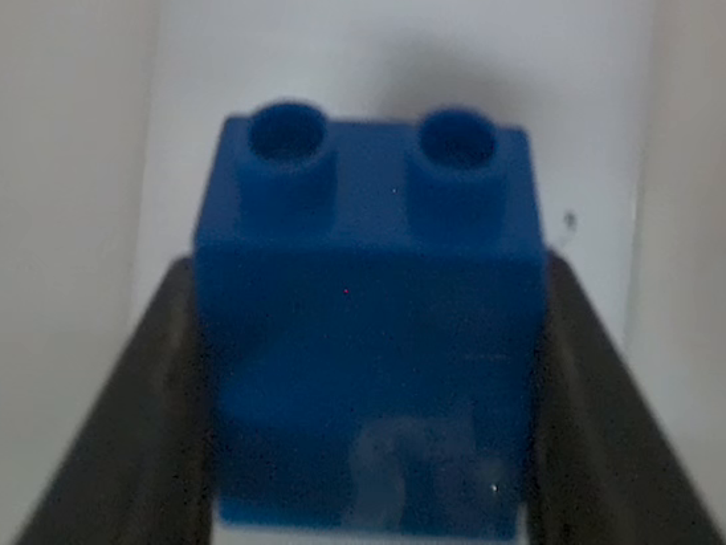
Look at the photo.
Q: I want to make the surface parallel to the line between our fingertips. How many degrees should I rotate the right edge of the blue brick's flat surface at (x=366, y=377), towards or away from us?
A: Turn it away from us by 4°.
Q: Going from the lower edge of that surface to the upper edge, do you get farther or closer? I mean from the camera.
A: Closer.
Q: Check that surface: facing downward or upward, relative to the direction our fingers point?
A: Upward.
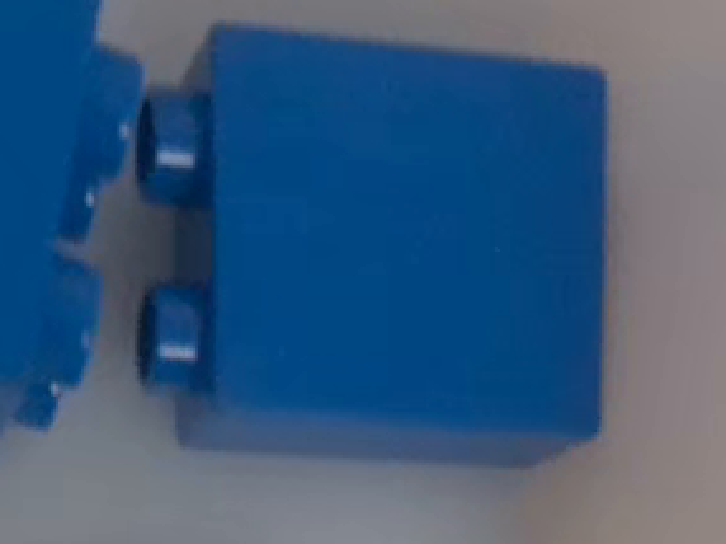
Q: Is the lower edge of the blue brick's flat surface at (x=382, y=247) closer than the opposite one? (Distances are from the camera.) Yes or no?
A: Yes.
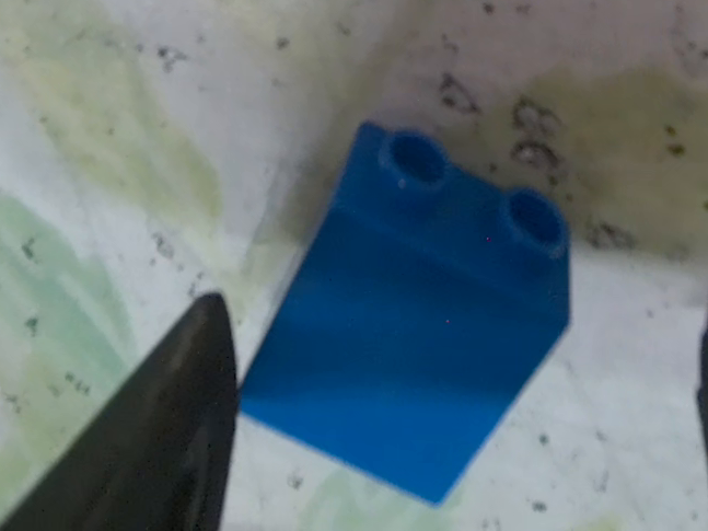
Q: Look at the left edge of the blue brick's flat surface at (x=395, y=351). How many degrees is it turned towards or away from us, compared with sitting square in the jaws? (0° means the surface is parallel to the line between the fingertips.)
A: Away from us by 7°.
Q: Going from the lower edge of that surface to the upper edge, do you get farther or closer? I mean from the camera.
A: Closer.
